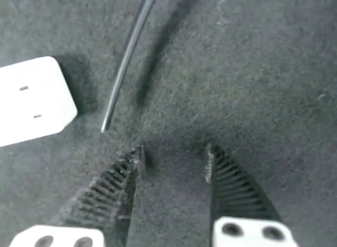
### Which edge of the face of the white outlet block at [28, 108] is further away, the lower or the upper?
Lower.

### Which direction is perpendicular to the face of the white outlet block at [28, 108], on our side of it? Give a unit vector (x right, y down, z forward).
x=0.08, y=0.21, z=-0.97

